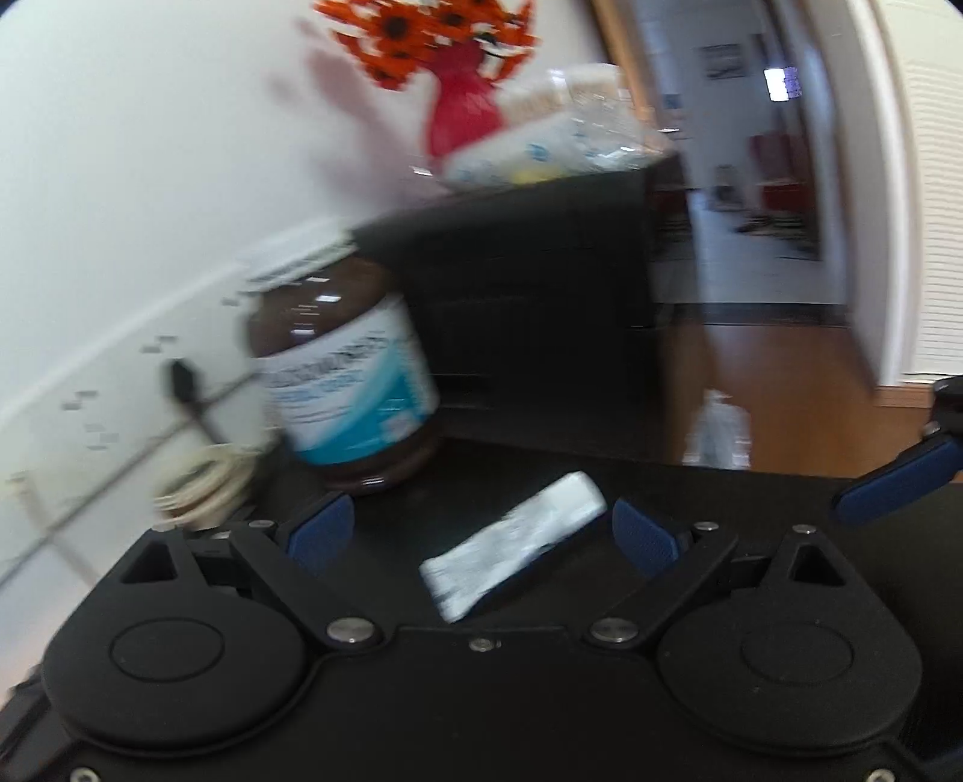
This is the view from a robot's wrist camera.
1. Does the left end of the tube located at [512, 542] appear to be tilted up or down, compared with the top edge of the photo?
Down.
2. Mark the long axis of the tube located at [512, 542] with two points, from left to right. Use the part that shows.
[428, 598] and [594, 482]
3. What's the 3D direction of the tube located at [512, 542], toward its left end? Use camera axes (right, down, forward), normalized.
[-0.81, 0.58, -0.06]
